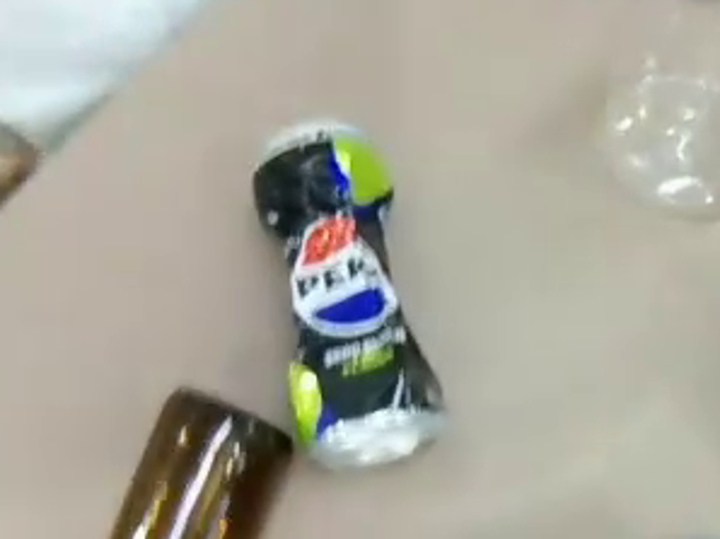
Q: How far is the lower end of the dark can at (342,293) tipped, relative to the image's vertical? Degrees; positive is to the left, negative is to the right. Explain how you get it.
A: Ends: lower (373,465); upper (315,121)
Result: -9
